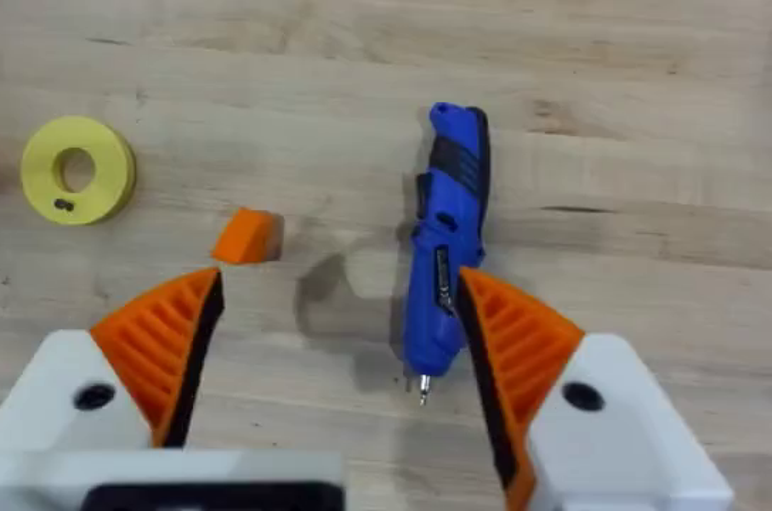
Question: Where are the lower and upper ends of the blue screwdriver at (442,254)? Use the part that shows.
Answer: (417,402) and (468,104)

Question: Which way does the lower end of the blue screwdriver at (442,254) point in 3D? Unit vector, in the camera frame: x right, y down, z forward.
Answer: x=-0.17, y=0.98, z=-0.05

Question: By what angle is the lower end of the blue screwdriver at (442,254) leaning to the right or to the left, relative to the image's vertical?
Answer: left by 10 degrees

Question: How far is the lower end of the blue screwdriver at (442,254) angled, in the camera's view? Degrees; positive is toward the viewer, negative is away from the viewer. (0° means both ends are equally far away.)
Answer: 4

